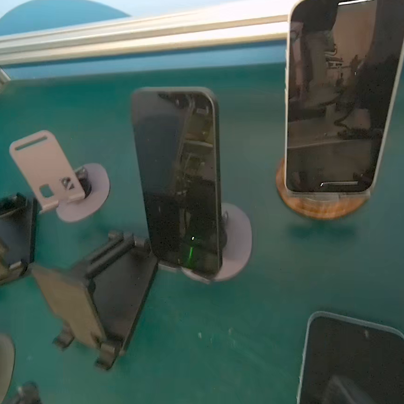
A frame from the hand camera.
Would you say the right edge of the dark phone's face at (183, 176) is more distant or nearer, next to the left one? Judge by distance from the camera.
Nearer.
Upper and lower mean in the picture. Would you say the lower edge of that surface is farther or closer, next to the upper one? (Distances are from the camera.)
Farther.
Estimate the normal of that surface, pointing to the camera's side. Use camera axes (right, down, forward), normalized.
x=-0.41, y=0.43, z=-0.81
